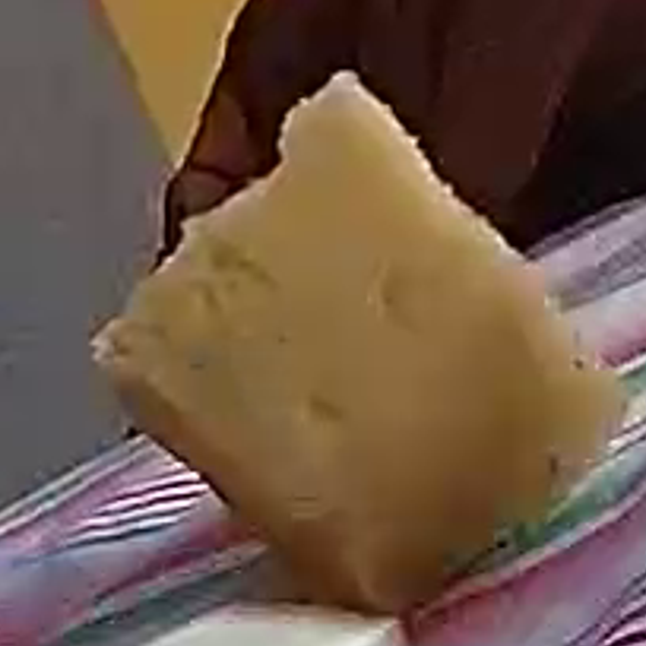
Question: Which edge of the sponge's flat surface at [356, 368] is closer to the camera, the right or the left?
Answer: Left.

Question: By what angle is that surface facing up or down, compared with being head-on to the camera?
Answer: 2 degrees down.

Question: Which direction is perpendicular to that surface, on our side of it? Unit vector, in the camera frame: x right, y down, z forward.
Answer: [0.39, 0.02, -0.92]

